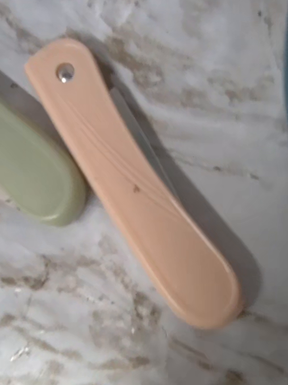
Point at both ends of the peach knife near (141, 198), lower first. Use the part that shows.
(222, 327) and (45, 46)
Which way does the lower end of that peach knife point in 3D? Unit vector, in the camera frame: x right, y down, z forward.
(0.53, 0.79, -0.30)
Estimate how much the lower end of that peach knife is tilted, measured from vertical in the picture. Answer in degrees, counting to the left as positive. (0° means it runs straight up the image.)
-32
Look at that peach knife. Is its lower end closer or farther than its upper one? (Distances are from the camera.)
closer
